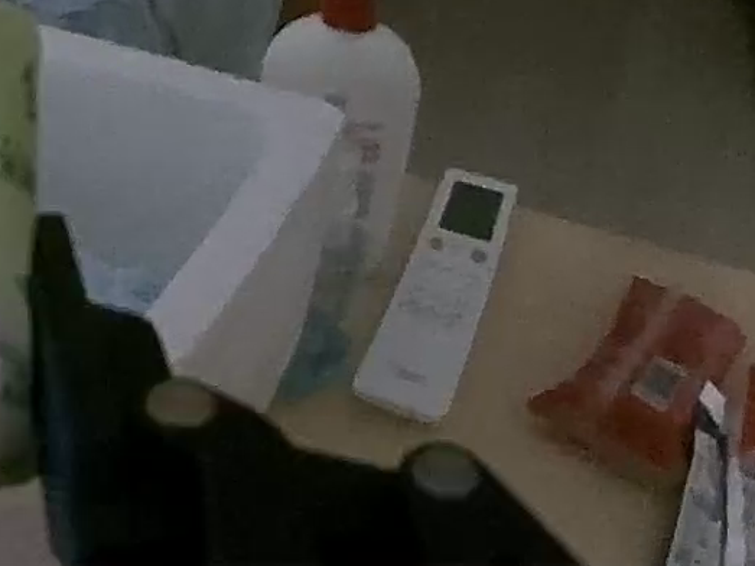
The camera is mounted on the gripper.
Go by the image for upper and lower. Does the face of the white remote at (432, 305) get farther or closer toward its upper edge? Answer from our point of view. farther
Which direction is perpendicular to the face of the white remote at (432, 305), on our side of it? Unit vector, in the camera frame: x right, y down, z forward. (0.21, -0.70, -0.68)
